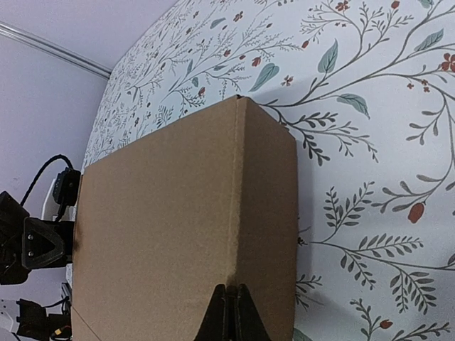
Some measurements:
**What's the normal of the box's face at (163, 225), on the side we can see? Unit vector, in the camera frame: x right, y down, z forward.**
[-0.65, -0.27, -0.71]

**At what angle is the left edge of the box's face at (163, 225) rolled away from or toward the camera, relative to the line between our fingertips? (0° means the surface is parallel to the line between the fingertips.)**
39° away from the camera.

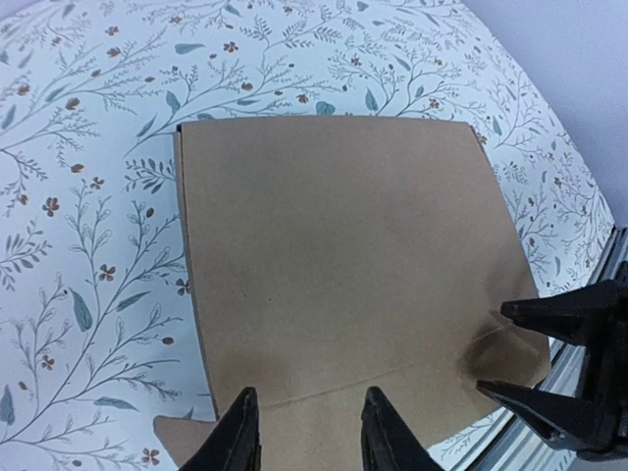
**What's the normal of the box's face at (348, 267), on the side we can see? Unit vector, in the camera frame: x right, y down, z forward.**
[0.26, -0.36, -0.90]

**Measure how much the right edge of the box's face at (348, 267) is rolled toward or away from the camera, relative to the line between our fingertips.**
14° away from the camera.

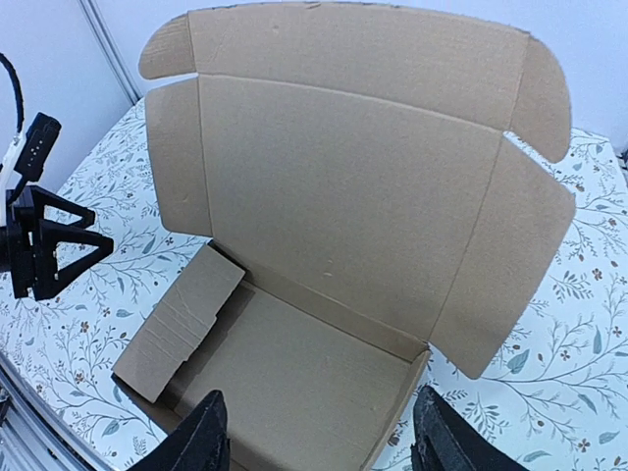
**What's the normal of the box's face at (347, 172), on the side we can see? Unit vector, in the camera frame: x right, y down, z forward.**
[-0.54, 0.48, -0.69]

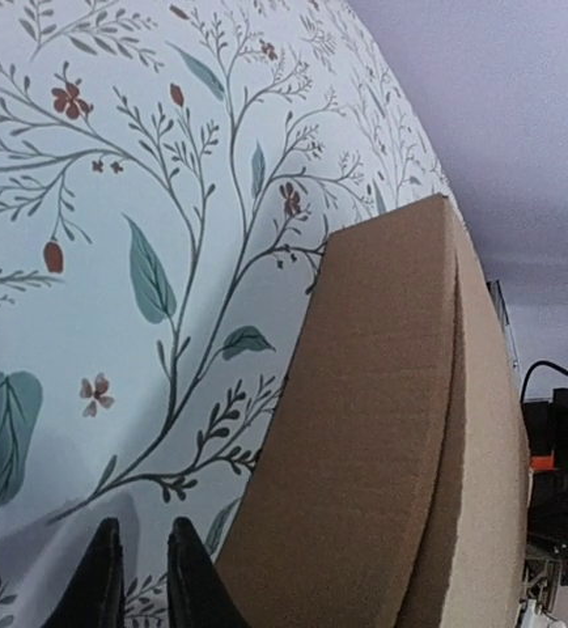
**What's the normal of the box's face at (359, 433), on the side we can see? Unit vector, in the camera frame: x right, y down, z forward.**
[-0.51, -0.60, -0.61]

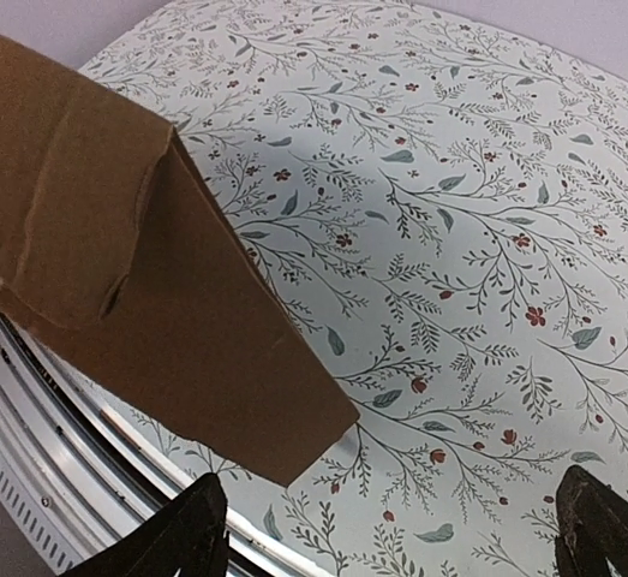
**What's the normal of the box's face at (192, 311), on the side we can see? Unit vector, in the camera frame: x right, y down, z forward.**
[0.61, 0.48, -0.63]

